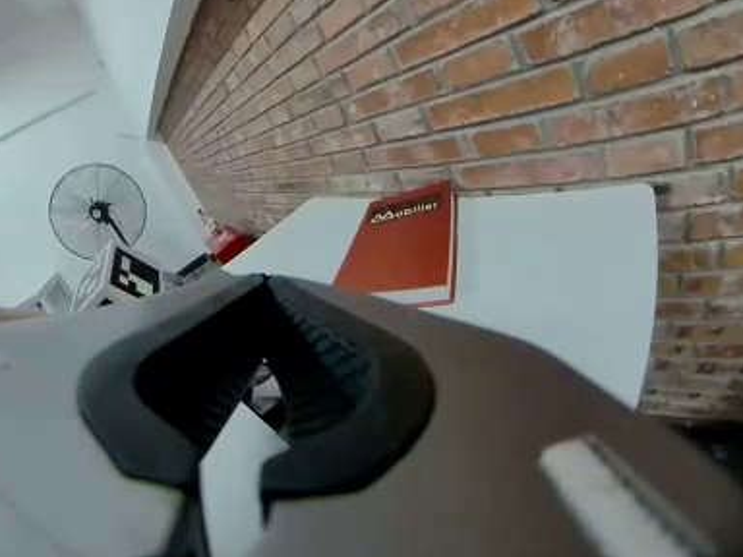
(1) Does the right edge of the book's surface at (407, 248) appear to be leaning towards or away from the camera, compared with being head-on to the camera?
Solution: towards
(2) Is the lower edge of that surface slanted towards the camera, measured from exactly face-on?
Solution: yes
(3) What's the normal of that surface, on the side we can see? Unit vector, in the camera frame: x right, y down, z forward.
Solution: x=-0.40, y=-0.68, z=-0.62
